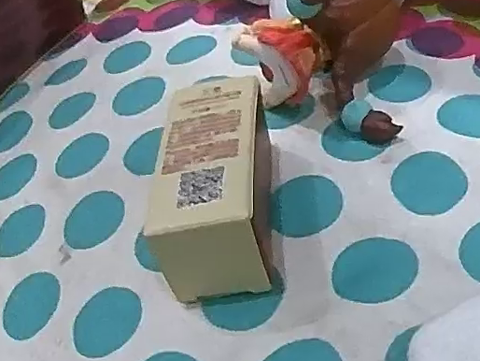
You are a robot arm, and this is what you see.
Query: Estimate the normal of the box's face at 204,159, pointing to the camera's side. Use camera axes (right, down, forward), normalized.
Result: [-0.23, -0.72, -0.65]
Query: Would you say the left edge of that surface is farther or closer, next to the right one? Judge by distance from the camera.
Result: farther
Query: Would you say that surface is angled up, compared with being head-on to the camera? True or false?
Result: true
